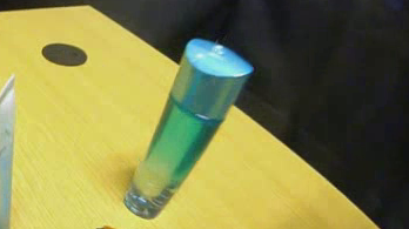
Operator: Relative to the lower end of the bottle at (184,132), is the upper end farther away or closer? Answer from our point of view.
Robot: closer
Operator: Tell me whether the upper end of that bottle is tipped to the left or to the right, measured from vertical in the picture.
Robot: to the right
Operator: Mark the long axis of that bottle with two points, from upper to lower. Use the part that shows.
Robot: (222,45) and (137,215)
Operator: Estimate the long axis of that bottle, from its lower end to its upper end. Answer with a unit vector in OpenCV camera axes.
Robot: x=0.34, y=-0.75, z=-0.56
